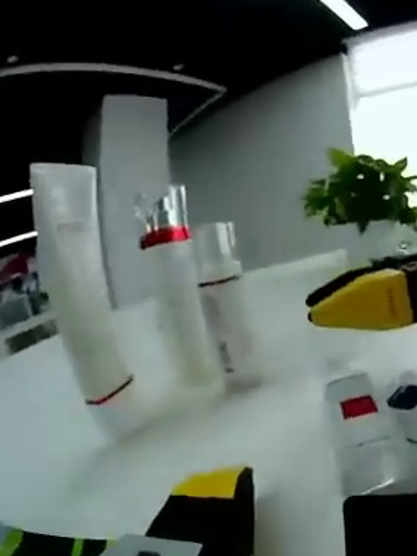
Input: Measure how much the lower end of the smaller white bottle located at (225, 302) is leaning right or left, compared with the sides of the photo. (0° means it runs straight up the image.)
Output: 13 degrees right
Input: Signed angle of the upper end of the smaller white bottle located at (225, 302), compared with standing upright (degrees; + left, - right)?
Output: 2
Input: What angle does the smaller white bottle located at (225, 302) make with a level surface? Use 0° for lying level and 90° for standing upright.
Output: 86 degrees
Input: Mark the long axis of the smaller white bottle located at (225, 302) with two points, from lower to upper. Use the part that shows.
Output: (246, 381) and (209, 223)
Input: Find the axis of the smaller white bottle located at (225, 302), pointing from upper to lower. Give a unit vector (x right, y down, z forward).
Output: x=0.23, y=0.97, z=0.00
